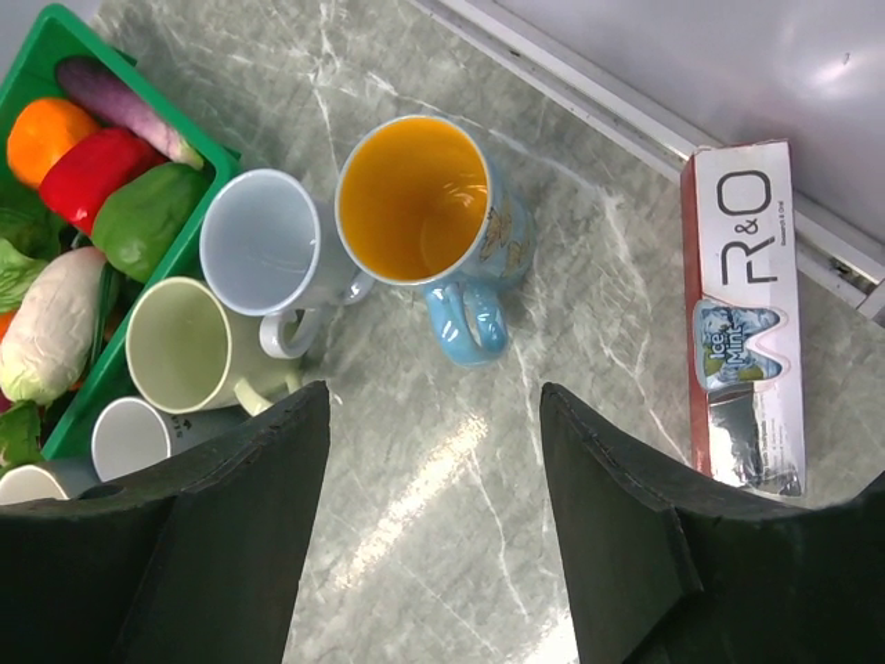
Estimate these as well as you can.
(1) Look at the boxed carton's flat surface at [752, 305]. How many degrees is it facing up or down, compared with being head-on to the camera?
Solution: Up by 6°.
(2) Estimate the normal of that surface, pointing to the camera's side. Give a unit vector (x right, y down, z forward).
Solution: x=-0.31, y=-0.06, z=-0.95
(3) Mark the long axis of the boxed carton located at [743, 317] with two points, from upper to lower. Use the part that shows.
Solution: [735, 143] and [749, 492]
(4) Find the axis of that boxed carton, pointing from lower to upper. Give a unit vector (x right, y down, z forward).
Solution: x=0.00, y=-1.00, z=0.06
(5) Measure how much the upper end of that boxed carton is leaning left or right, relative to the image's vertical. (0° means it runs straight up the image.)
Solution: Left by 2°.
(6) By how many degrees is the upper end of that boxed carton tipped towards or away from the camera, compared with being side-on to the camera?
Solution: Away by 4°.
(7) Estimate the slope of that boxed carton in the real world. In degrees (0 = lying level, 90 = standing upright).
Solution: 2°.
